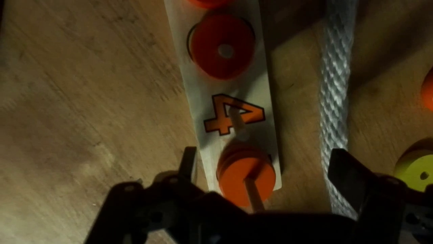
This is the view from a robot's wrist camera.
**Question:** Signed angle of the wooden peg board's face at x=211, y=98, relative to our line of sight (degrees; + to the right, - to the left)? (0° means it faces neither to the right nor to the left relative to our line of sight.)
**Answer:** 4

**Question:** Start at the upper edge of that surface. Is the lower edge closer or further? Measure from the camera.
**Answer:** Further.

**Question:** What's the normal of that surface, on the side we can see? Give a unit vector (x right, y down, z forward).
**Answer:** [0.08, 0.30, -0.95]

